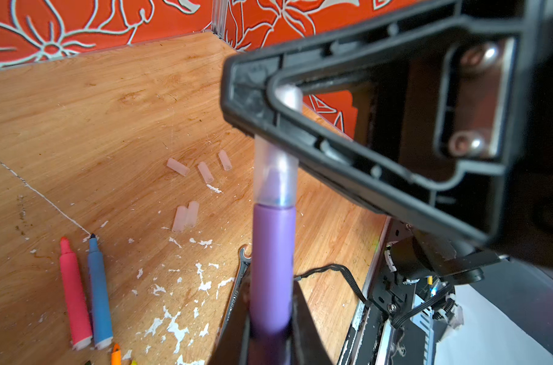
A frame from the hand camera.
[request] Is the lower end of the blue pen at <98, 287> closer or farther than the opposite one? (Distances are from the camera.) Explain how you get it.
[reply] Ends: lower <104, 348>; upper <92, 233>
Axis, upper to lower (right, down, forward): x=0.47, y=0.80, z=-0.36
Result: Closer
